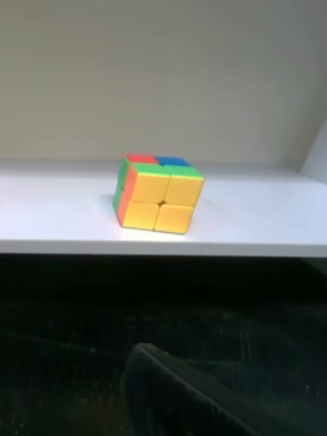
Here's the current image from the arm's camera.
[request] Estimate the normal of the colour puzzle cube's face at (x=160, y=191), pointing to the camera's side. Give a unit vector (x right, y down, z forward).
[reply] (0.20, 0.40, -0.90)
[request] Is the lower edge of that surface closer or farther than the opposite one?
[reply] Farther.
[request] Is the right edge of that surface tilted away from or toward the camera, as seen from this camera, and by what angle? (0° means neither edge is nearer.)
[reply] 12 degrees away.
